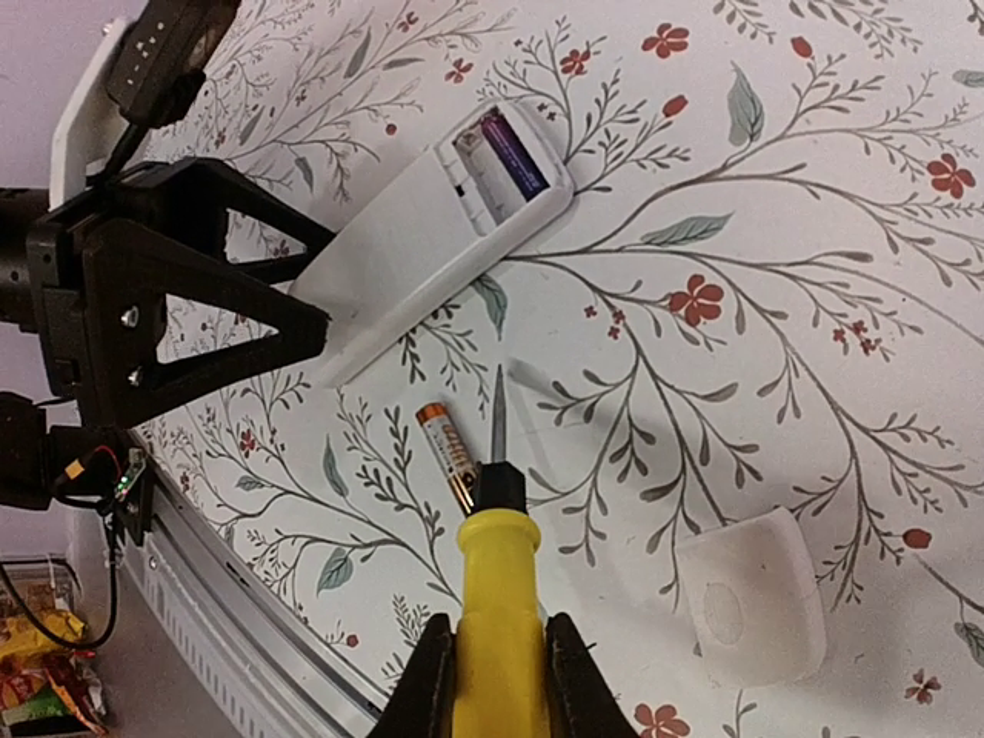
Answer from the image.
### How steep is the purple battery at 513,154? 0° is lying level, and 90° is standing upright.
2°

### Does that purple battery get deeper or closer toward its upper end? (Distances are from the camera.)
deeper

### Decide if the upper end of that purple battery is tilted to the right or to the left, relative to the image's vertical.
left

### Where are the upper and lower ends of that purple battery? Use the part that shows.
487,114 and 538,195

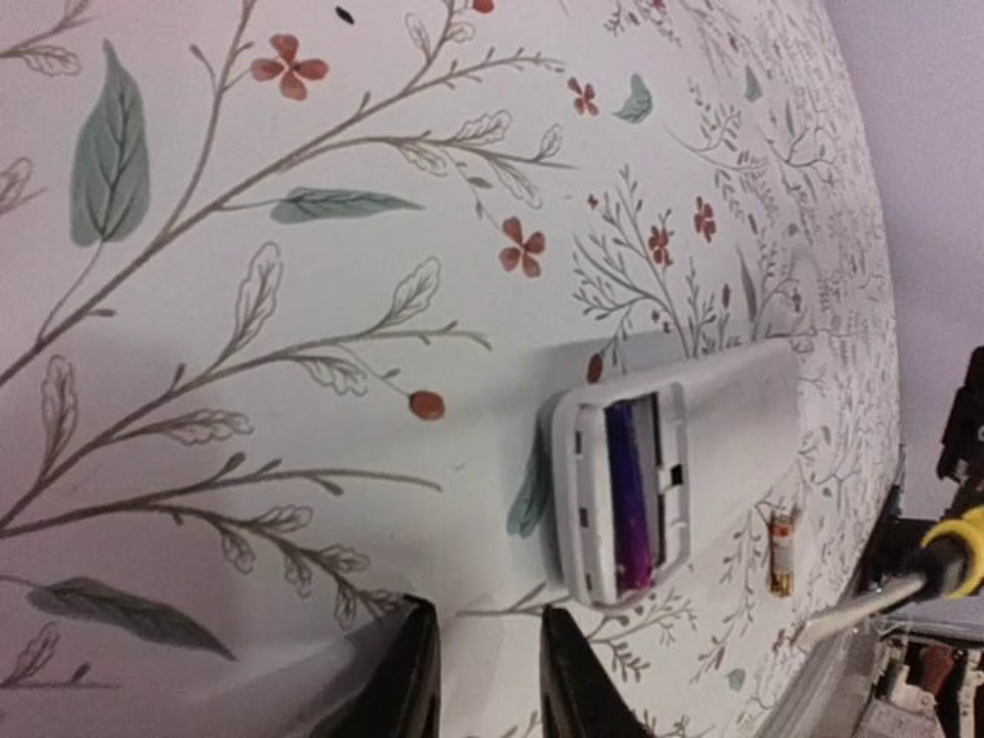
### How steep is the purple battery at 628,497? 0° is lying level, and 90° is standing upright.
3°

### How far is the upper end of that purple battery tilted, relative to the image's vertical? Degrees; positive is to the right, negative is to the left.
-7

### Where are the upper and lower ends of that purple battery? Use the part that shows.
615,403 and 638,592

